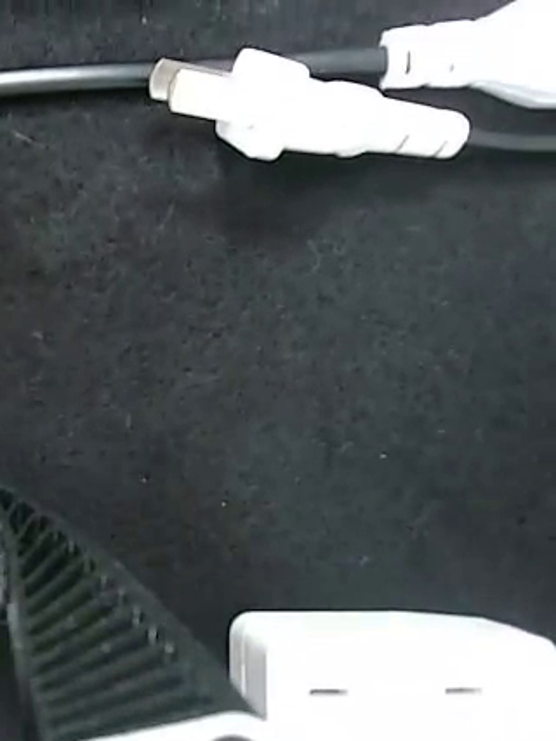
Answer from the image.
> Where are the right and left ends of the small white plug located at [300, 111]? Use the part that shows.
[463, 144] and [150, 82]
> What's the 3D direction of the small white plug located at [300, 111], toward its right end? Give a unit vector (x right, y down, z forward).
(0.88, 0.15, 0.46)
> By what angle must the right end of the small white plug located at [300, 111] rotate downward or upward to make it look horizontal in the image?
Turn it up by 11 degrees
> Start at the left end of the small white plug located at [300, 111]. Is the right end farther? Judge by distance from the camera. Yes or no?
Yes
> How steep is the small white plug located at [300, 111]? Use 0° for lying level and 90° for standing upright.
10 degrees
